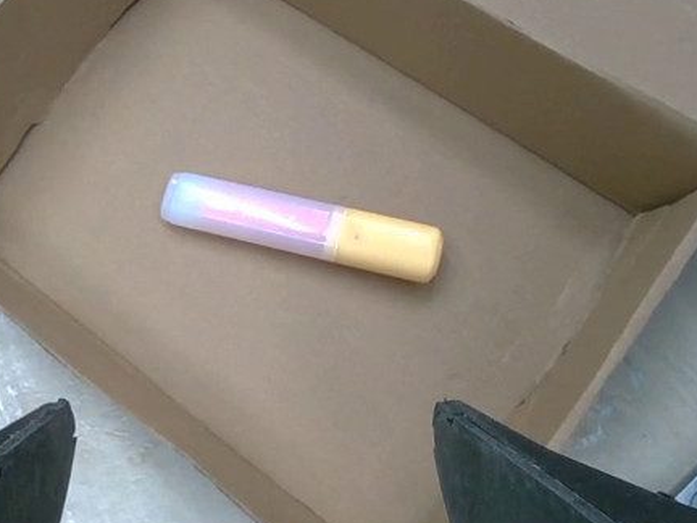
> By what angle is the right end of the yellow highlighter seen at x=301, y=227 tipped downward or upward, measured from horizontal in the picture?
Down by 13 deg
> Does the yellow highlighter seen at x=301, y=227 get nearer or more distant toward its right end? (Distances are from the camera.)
Nearer
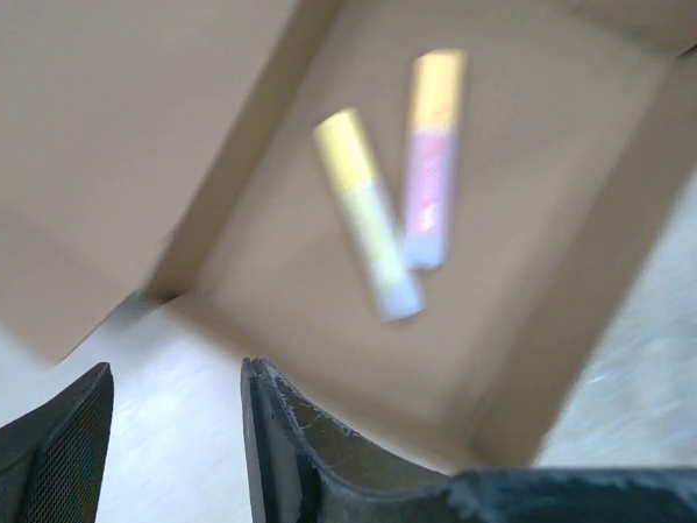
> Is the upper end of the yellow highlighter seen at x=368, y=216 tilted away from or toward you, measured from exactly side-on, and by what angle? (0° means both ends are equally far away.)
Away by 4 deg
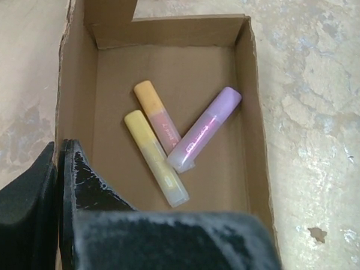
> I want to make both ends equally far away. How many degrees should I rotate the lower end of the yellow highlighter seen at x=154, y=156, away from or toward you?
Turn it away from me by 8 deg
